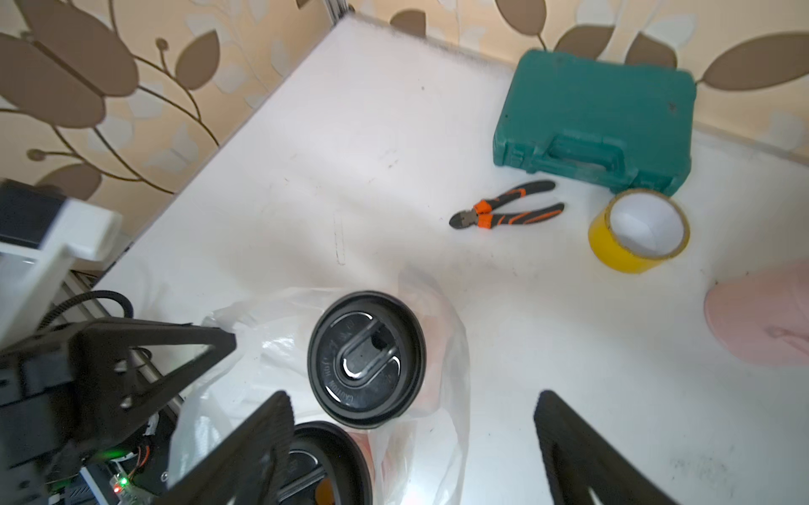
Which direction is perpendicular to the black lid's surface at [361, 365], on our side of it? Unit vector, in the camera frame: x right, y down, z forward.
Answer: x=-0.18, y=-0.29, z=-0.94
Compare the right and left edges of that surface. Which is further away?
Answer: the left edge
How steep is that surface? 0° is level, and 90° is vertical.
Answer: 5°
